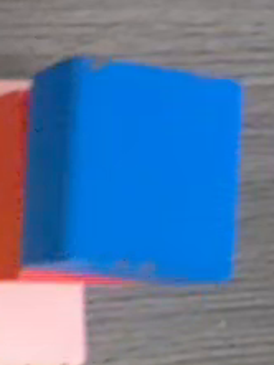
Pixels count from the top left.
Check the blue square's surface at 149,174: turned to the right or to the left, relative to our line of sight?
right
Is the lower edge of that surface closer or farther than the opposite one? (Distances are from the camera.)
closer
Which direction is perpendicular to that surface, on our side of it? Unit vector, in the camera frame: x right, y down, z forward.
(0.57, -0.14, -0.81)
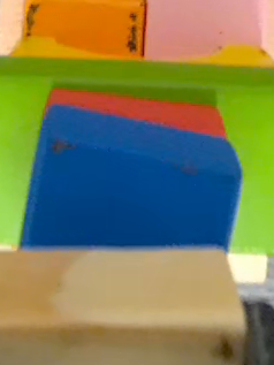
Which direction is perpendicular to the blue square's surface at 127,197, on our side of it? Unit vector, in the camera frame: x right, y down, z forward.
(0.01, 0.24, -0.97)
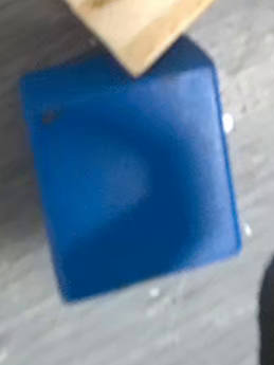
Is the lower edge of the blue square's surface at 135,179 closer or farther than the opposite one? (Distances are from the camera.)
farther
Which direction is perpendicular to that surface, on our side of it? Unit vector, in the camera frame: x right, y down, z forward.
(0.23, 0.44, -0.87)
